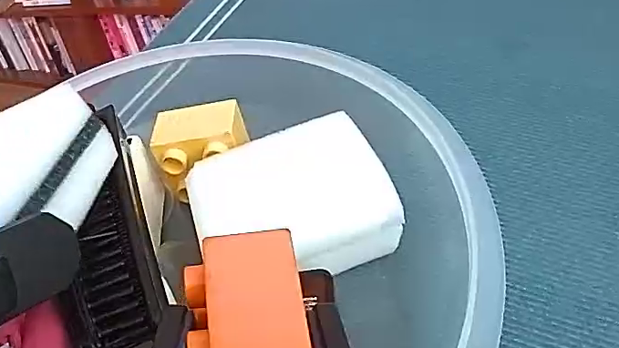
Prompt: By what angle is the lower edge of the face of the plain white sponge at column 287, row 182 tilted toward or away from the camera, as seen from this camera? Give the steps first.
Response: Normal (right, down, forward): x=-0.12, y=-0.62, z=-0.77
Result: toward by 38°

